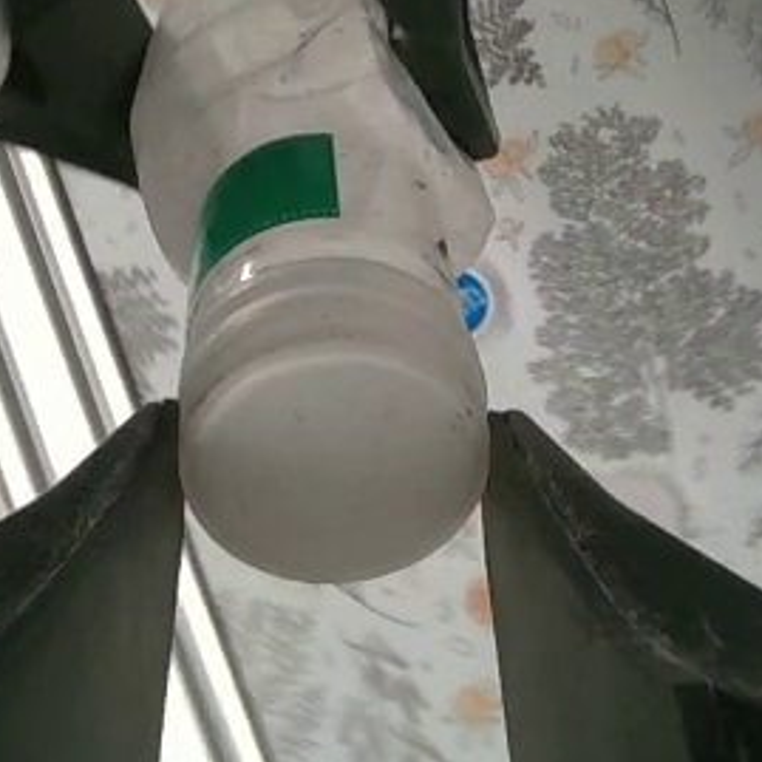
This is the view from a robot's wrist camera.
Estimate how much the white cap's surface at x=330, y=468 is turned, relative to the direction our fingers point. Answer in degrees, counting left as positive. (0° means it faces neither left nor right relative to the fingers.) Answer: -3
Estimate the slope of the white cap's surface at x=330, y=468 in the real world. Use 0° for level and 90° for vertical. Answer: 32 degrees
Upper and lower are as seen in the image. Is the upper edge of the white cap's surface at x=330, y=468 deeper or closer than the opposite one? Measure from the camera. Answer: Closer
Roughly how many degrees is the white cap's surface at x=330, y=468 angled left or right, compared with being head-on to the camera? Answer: 2 degrees right
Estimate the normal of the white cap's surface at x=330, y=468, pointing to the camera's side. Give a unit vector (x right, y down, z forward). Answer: (0.06, 0.52, -0.85)
